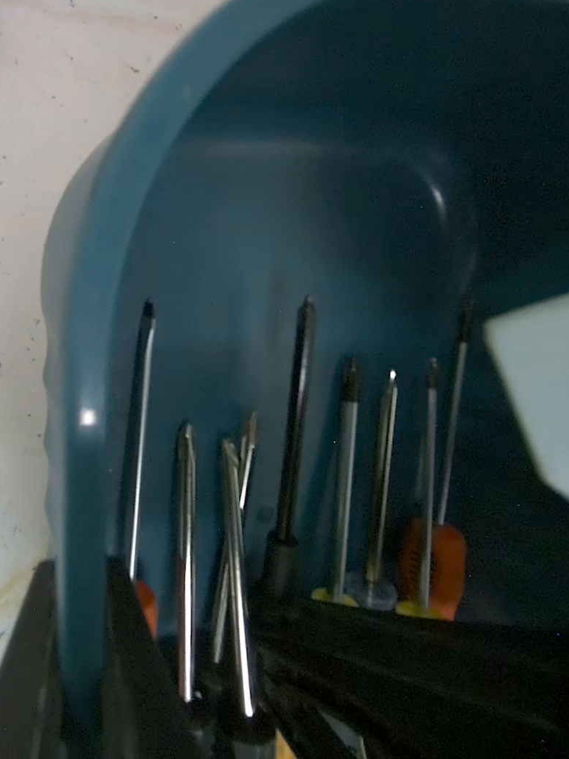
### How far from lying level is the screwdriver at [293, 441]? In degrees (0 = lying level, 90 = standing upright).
9 degrees

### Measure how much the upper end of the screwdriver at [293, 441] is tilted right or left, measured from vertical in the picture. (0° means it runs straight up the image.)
right by 6 degrees

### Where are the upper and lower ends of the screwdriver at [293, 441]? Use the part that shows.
[308, 297] and [277, 599]

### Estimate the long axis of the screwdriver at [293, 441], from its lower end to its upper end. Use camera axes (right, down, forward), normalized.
x=0.13, y=-0.99, z=-0.04

